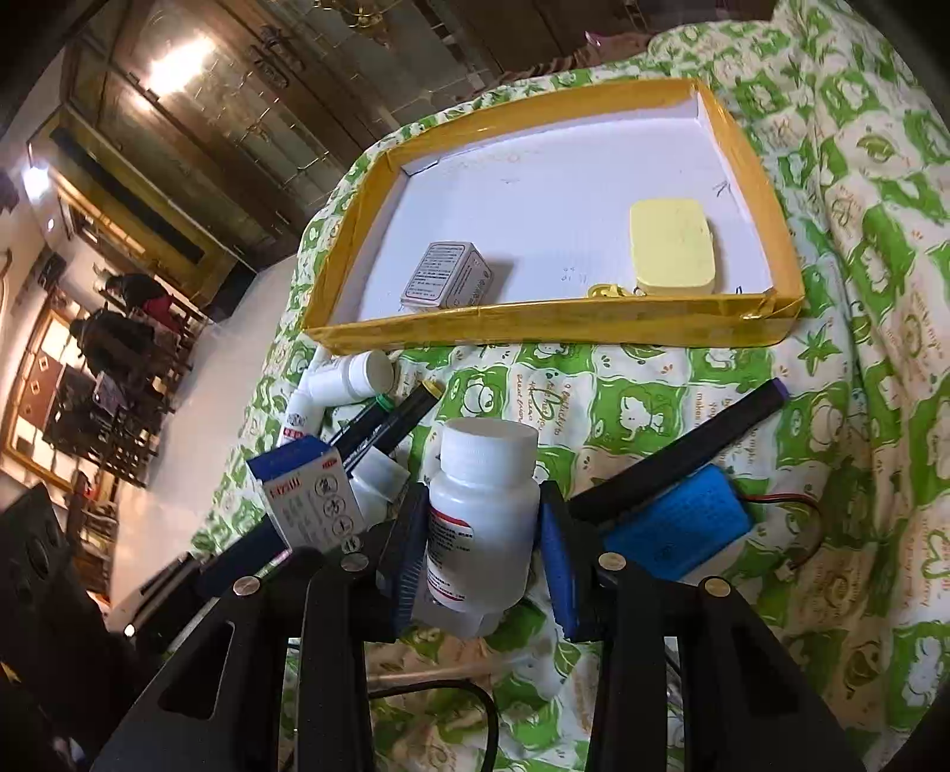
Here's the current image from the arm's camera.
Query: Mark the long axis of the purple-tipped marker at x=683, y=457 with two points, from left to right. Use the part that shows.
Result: x=574, y=519 and x=785, y=386
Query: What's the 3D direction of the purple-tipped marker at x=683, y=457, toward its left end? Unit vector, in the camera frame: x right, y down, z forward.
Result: (-0.84, 0.50, 0.21)
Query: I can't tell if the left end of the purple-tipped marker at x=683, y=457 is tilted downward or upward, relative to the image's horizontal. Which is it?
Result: down
